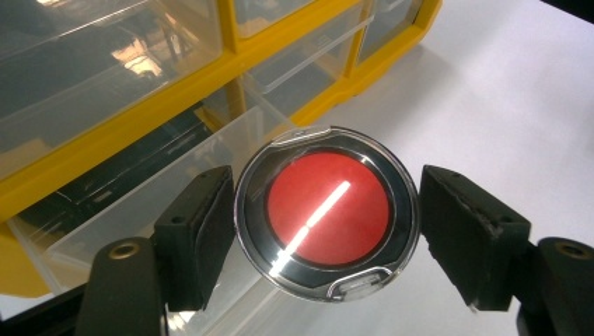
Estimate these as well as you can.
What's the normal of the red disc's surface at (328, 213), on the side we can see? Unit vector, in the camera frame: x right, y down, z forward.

[0.02, -0.44, -0.90]

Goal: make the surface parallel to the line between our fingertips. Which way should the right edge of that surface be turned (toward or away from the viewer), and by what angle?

turn it 1° toward the viewer

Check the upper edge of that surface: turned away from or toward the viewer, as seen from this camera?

away from the viewer

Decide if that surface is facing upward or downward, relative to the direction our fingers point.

upward

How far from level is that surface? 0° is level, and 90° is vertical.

4°

